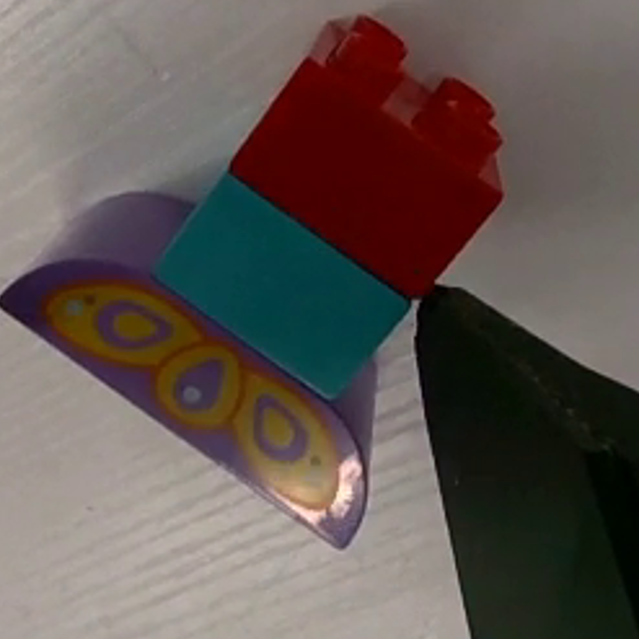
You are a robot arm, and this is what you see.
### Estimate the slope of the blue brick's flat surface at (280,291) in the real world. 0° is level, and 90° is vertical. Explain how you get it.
Normal (right, down, forward): (-0.09, 0.41, -0.91)
Up: (-0.09, 0.42, -0.90)
Result: 0 deg

